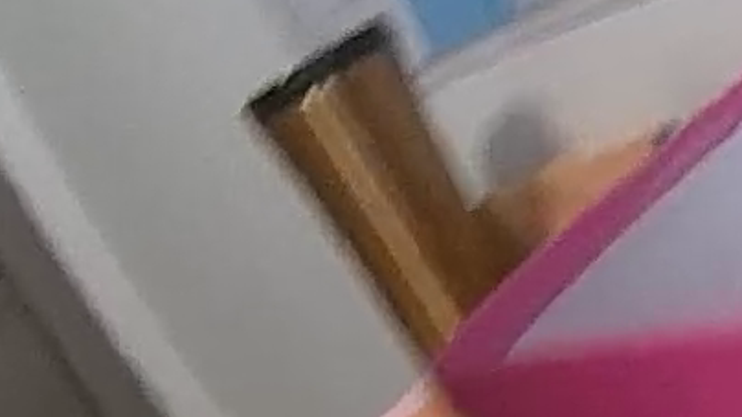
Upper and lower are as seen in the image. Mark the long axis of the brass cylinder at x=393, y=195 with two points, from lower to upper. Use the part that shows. x=479, y=330 and x=308, y=60
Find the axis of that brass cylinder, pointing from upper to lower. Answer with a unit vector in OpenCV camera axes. [0.55, 0.82, 0.18]
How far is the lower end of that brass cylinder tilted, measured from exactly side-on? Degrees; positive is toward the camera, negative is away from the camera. -10
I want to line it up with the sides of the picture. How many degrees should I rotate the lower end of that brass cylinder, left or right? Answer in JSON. {"turn": "left", "degrees": 32}
